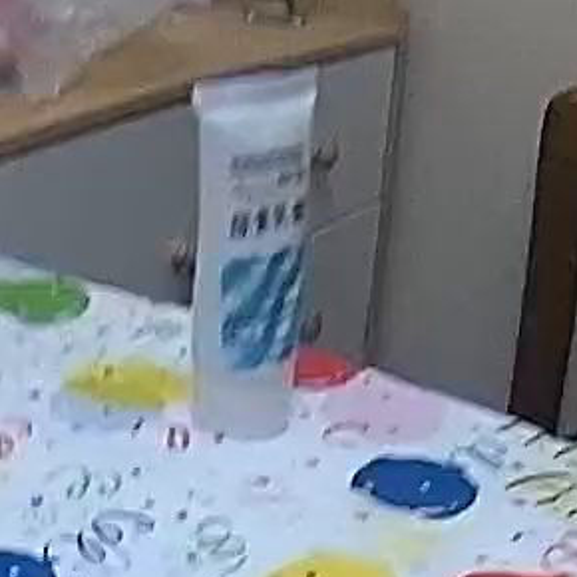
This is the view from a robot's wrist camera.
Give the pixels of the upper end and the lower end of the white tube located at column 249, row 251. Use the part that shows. column 258, row 66 and column 238, row 438
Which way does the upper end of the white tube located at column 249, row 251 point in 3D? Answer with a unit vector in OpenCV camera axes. x=0.08, y=-0.96, z=-0.27
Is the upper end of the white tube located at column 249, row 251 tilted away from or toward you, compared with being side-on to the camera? toward me
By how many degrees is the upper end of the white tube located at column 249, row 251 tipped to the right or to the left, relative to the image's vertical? 3 degrees to the right
